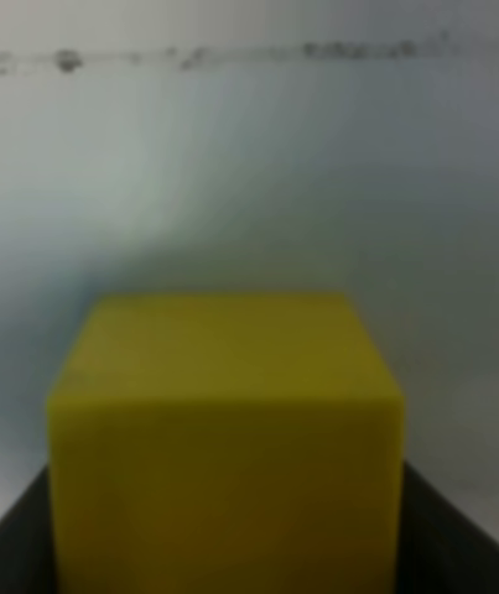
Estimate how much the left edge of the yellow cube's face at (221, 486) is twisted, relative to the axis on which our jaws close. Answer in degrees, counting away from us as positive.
4
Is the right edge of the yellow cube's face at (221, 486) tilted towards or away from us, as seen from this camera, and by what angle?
0°.
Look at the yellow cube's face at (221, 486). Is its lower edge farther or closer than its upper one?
Farther.
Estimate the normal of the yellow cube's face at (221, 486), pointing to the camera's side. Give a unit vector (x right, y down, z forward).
(0.04, 0.27, -0.96)
